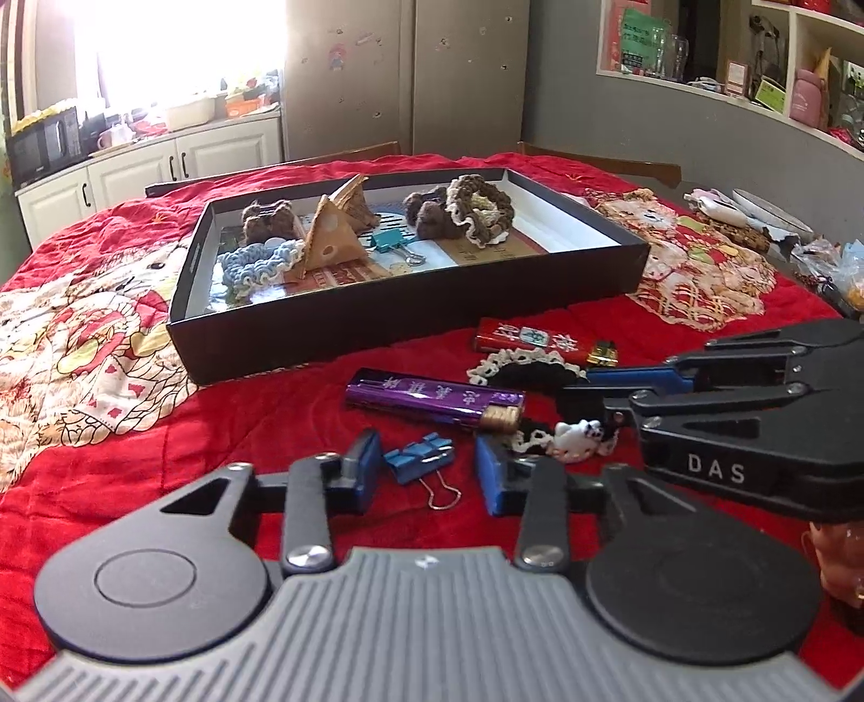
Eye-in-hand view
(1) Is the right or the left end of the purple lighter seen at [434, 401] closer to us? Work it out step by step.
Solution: Ends: left [347, 382]; right [522, 417]
Axis, right to left (right, down, forward): (-0.92, -0.14, 0.38)
Result: The right end.
